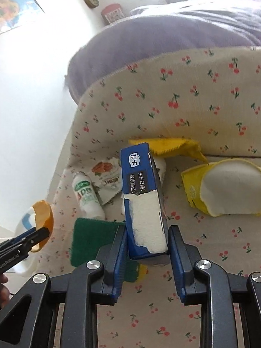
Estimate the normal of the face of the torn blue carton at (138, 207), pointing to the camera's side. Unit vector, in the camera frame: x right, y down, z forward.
x=-0.30, y=-0.55, z=-0.78
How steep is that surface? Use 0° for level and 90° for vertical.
10°
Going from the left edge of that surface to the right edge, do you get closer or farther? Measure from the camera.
closer
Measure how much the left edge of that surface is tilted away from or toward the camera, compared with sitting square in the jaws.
13° away
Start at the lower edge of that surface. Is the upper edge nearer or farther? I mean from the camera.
farther
